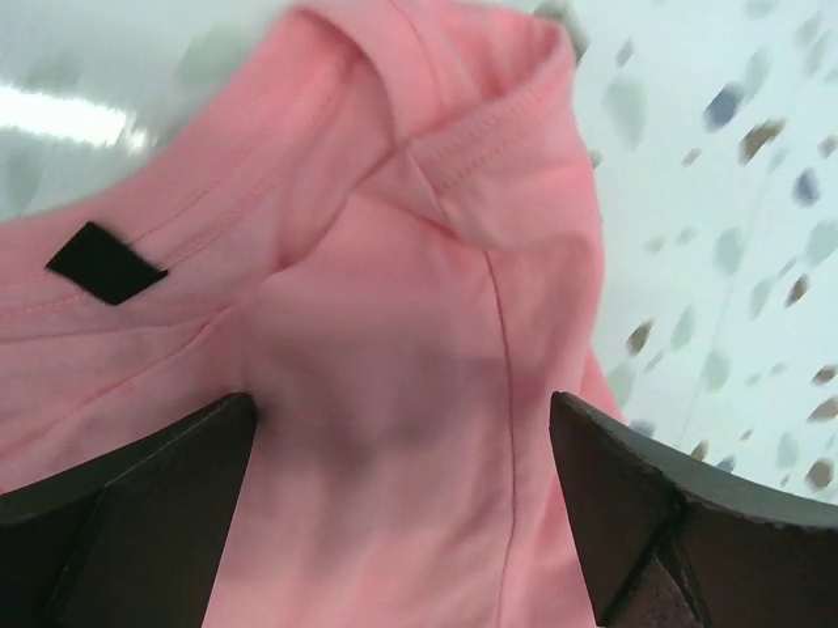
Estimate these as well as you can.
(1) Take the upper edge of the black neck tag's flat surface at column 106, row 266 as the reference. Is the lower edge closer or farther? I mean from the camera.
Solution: farther
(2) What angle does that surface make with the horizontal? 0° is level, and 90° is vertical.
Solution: 2 deg
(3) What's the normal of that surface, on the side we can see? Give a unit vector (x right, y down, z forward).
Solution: [0.33, 0.24, -0.91]
